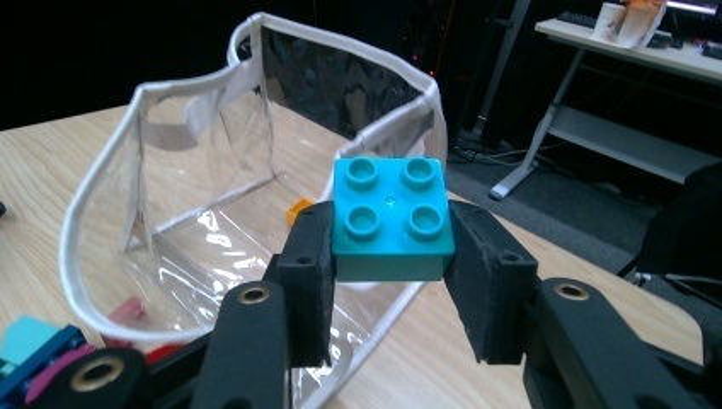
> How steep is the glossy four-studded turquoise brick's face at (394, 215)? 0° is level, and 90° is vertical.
20 deg.
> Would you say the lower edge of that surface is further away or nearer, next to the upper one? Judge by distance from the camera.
Nearer.
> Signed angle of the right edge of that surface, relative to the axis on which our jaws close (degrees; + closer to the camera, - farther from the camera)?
1
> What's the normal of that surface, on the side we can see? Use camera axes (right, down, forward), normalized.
[-0.01, -0.58, -0.82]
